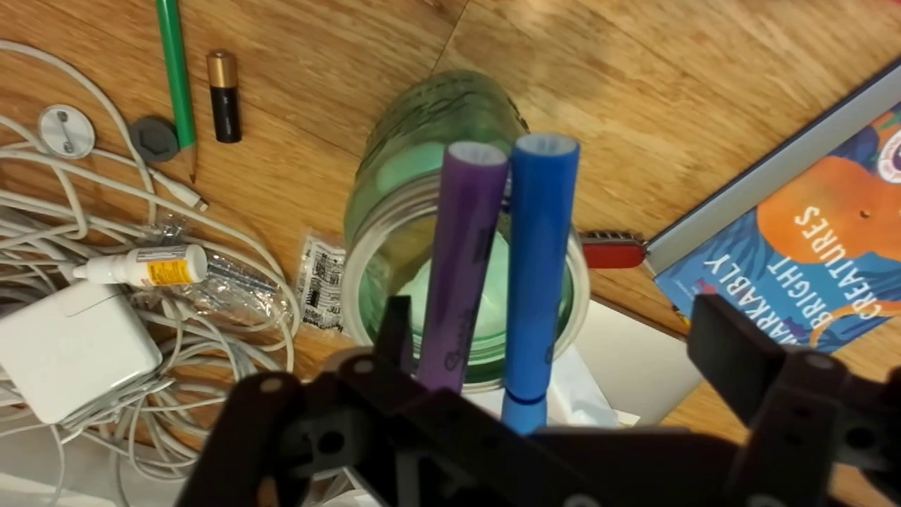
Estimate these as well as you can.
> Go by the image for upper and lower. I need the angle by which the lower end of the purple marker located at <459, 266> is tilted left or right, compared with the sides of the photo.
left by 9°
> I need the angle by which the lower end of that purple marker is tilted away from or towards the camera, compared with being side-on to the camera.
away by 34°
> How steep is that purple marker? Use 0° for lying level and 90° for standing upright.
2°
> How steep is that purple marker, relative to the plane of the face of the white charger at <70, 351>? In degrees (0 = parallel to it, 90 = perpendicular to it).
34°
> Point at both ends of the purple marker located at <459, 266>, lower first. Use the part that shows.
<439, 390> and <479, 142>
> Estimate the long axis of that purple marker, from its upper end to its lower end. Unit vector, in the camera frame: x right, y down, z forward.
[-0.13, 0.85, 0.51]
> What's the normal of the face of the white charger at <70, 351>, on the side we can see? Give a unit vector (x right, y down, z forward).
[0.29, -0.05, -0.96]
